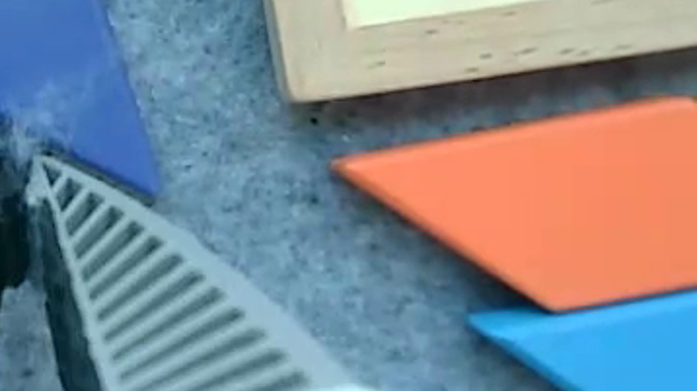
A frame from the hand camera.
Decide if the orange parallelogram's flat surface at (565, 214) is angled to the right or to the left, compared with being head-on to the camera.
right

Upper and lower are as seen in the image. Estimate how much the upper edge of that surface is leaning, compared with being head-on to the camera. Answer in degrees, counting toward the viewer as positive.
6

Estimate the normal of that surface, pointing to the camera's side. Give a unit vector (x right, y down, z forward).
x=0.21, y=0.10, z=-0.97

